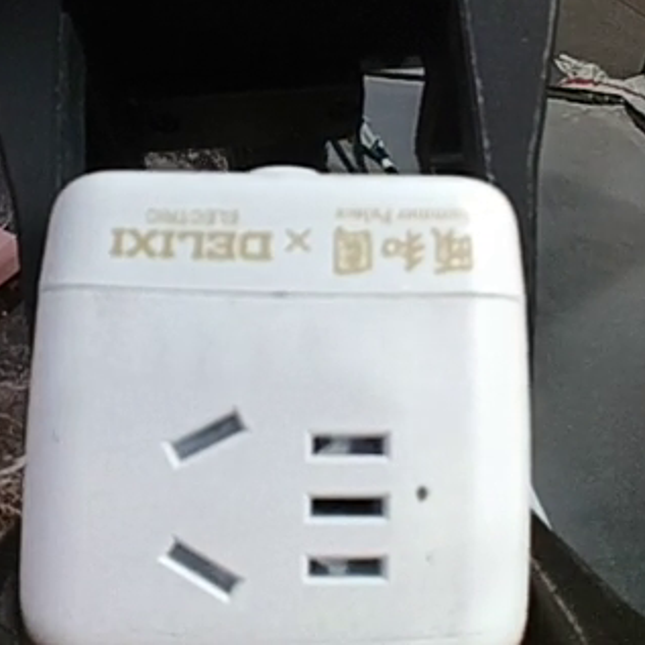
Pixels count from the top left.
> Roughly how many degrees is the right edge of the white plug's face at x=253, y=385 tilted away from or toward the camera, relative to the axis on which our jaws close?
Toward the camera by 1 deg.
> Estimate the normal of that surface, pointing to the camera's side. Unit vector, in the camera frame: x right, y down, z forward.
[0.04, -0.17, -0.98]
